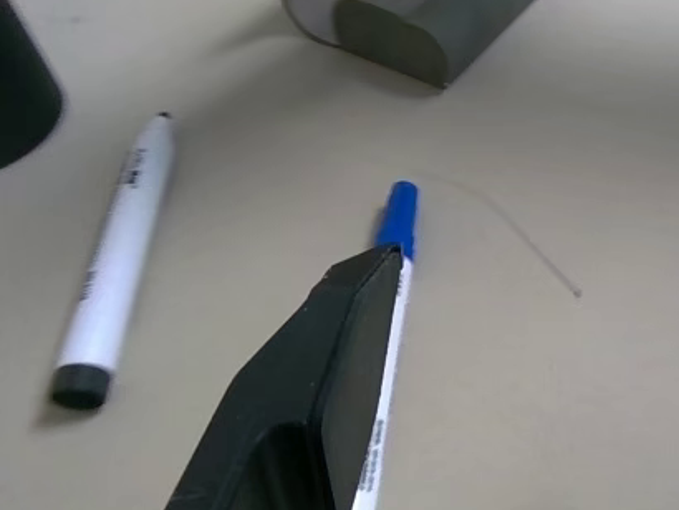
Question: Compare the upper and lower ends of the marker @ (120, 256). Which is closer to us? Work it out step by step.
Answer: Ends: upper (164, 113); lower (73, 408)
Axis, lower to upper (right, down, forward): (0.05, -0.80, 0.59)
Result: lower

